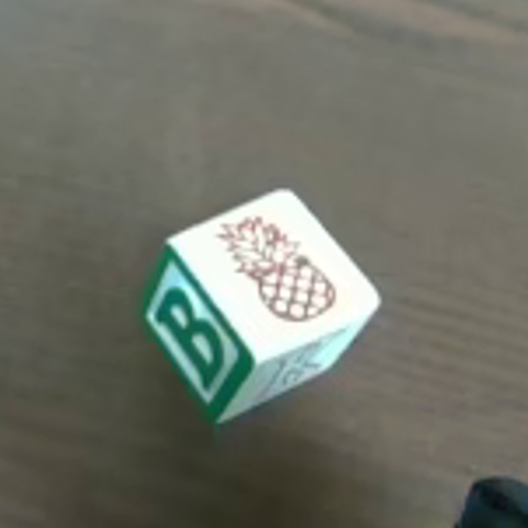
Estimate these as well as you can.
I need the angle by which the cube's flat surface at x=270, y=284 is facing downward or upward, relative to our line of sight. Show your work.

Normal (right, down, forward): [0.29, -0.51, -0.81]
Result: Upward by 31 degrees.

